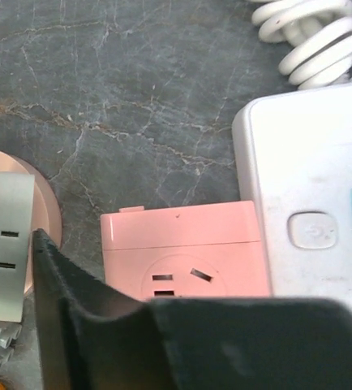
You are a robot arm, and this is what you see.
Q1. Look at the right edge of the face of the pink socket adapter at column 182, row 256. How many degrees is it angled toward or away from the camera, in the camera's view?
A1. 4° away from the camera

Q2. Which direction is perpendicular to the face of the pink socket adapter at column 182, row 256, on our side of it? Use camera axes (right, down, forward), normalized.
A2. (0.06, -0.05, -1.00)

